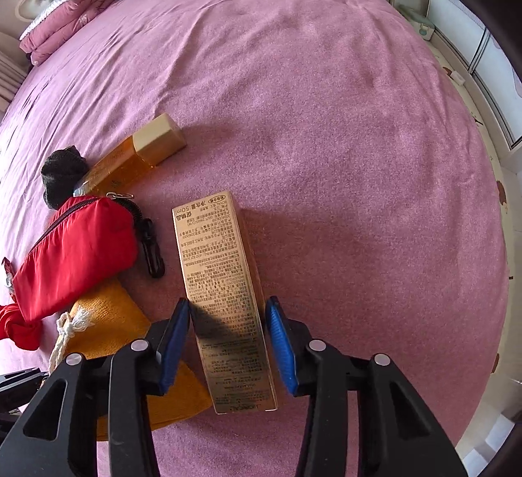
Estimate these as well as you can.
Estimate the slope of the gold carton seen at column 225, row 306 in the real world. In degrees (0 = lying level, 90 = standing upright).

2°

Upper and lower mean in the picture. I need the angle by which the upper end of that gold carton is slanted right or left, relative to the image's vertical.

left by 11°

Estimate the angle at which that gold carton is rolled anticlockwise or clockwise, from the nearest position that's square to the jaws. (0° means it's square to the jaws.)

anticlockwise by 12°

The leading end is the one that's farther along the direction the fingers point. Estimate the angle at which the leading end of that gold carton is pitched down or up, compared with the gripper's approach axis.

up by 62°

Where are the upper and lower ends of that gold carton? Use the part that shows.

column 205, row 194 and column 247, row 416

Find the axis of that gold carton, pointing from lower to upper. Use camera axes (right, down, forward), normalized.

[-0.21, -0.95, 0.23]

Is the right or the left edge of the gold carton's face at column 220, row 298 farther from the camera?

the left edge

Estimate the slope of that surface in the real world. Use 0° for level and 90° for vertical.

3°

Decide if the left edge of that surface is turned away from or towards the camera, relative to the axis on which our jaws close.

away from the camera

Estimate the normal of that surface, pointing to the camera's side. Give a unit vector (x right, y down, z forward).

[-0.10, -0.21, -0.97]

